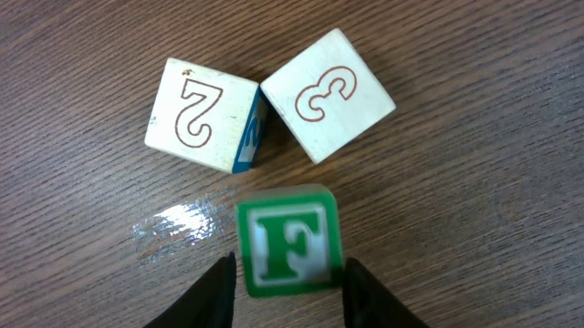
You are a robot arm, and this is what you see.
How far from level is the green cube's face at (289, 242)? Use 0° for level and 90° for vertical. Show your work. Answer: Normal (right, down, forward): (-0.05, 0.03, -1.00)
Up: (-0.08, 0.02, -1.00)
Result: 2 degrees
